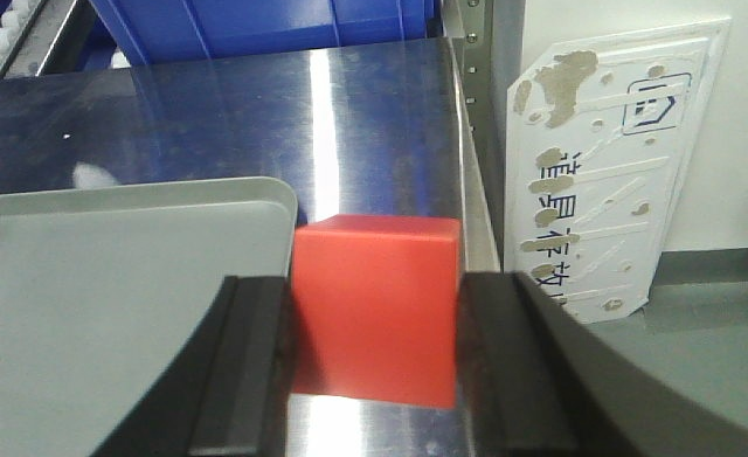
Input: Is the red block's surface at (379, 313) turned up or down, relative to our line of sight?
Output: Down.
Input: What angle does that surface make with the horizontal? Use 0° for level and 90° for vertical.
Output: 53°.
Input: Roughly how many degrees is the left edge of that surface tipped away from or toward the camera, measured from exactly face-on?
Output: 8° away from the camera.
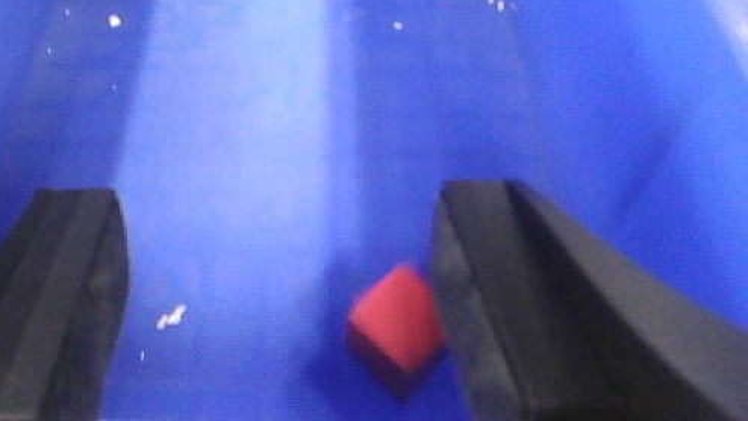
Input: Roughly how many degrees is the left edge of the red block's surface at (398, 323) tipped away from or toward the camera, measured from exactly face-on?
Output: 7° toward the camera.
